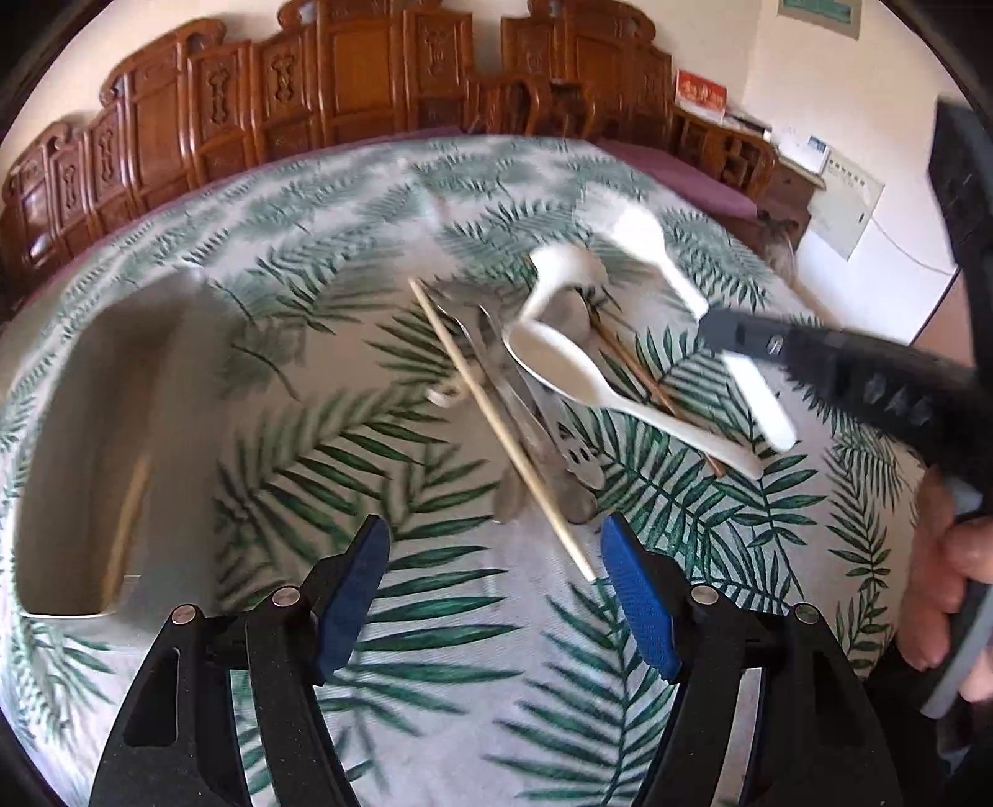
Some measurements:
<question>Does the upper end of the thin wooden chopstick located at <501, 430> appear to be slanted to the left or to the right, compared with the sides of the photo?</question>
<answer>to the left</answer>
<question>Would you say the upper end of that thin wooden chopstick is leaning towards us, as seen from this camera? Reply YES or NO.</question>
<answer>NO</answer>
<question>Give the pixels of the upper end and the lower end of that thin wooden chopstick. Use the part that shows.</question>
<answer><409, 279> and <593, 581></answer>
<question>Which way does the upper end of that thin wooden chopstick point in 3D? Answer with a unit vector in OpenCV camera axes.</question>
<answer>(-0.47, -0.75, 0.46)</answer>
